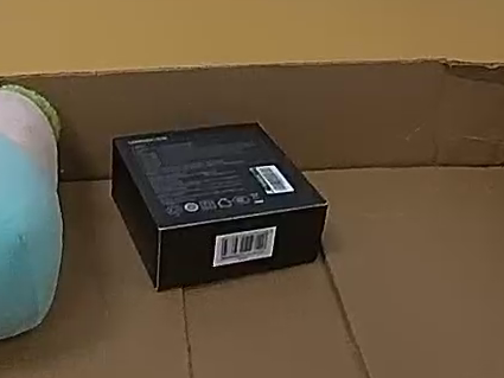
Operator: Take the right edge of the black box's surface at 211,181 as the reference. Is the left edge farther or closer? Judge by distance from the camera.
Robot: closer
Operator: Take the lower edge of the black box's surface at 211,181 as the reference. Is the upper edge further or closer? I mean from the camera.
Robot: further
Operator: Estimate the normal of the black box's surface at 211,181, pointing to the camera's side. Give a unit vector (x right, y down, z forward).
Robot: x=0.12, y=-0.83, z=-0.55
